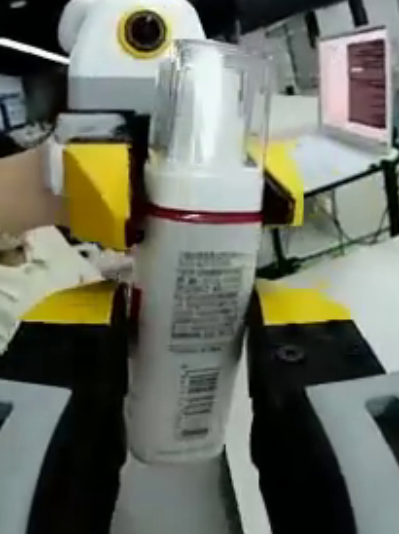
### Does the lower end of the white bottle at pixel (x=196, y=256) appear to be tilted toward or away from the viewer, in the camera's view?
away

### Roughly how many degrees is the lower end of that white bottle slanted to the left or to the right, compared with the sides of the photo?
7° left

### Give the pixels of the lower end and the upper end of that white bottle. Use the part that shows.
(x=167, y=465) and (x=220, y=42)

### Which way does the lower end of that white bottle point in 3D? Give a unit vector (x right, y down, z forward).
[-0.11, 0.95, 0.28]

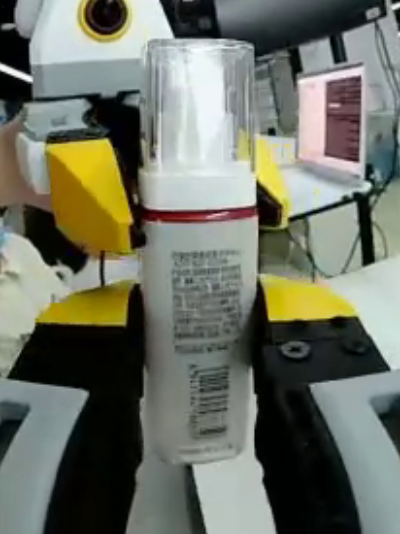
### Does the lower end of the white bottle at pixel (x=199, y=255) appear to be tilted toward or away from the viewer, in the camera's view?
away

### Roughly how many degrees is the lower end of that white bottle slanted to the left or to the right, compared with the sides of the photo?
0°

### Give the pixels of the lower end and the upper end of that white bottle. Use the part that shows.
(x=199, y=463) and (x=198, y=41)

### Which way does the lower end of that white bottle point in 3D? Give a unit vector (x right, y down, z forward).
[0.00, 0.98, 0.22]

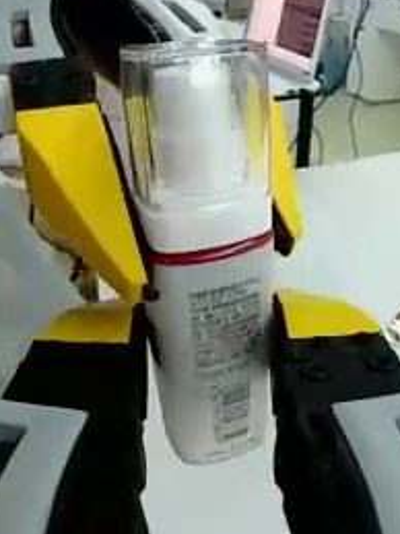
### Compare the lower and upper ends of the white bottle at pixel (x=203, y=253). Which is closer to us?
upper

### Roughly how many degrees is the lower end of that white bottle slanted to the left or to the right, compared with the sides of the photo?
4° right

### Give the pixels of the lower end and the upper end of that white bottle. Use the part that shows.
(x=218, y=461) and (x=191, y=42)

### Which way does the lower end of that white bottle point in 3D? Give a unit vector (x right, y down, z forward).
[0.06, 0.90, 0.43]

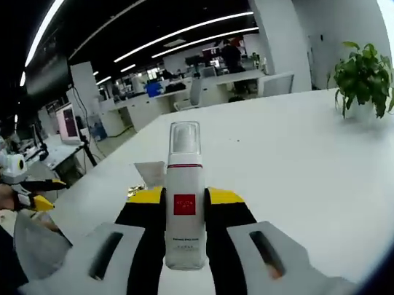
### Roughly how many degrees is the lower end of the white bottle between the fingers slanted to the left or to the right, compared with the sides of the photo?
0°

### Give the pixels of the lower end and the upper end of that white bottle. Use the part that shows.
(x=184, y=269) and (x=185, y=121)

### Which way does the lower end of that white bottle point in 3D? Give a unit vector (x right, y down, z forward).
[0.03, 0.91, -0.41]

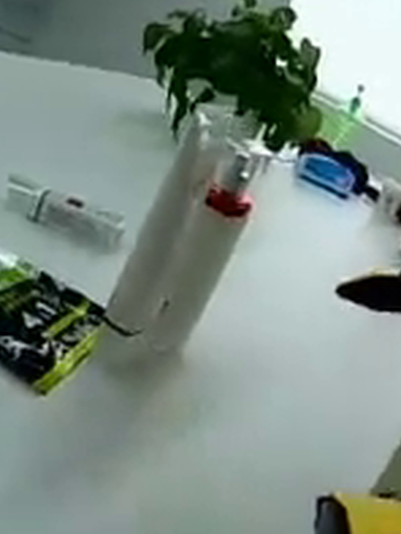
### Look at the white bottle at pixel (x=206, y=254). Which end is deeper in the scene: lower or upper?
lower

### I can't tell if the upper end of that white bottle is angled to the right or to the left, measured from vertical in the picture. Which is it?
right

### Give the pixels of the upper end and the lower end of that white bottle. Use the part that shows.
(x=244, y=153) and (x=162, y=354)

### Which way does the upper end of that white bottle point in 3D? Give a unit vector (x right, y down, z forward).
[0.37, -0.87, -0.33]

